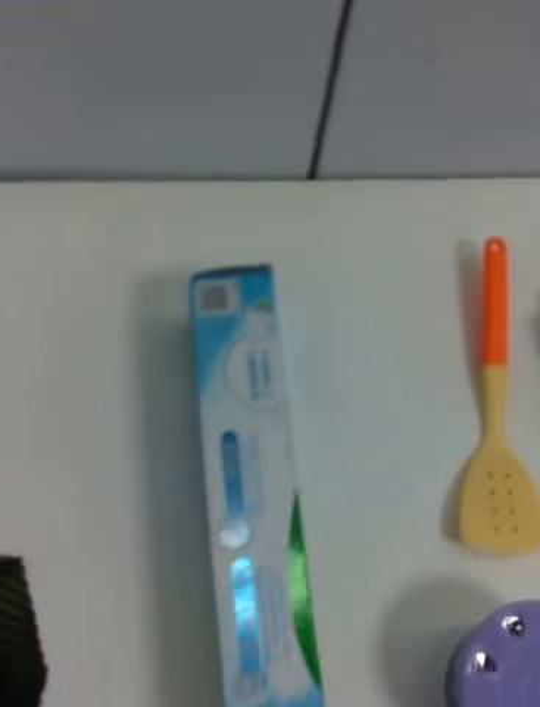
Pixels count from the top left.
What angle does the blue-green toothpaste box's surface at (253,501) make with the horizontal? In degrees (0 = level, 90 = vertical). 1 degree.
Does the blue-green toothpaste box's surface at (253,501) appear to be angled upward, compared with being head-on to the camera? Yes.
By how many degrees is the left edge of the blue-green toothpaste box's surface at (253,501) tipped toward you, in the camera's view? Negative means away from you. 3
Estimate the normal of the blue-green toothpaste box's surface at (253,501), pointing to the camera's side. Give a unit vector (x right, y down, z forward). (0.07, -0.32, -0.95)
